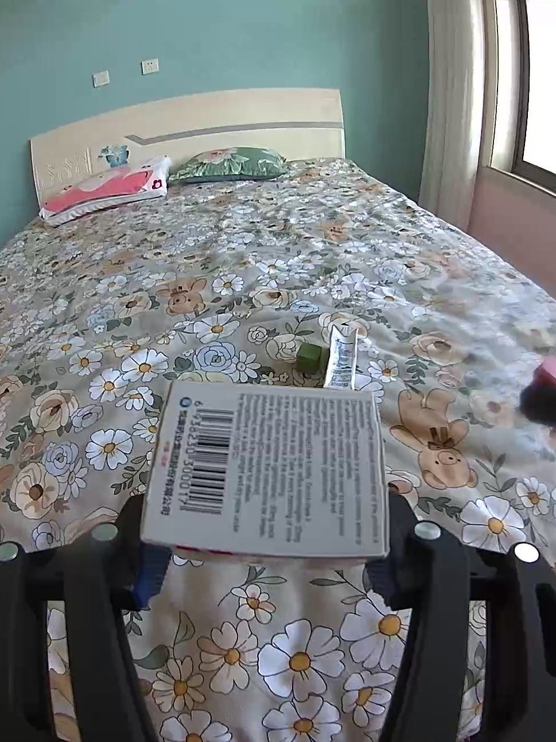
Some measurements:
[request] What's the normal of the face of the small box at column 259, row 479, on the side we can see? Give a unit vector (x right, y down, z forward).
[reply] [0.05, -0.58, -0.82]
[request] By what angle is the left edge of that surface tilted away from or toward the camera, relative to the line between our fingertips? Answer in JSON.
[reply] {"direction": "toward", "degrees": 1}
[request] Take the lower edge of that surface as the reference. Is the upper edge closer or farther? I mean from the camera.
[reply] Farther
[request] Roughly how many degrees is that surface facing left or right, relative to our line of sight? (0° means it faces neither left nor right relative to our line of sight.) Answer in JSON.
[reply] {"direction": "none", "degrees": 0}
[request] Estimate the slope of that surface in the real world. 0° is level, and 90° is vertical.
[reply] 14°
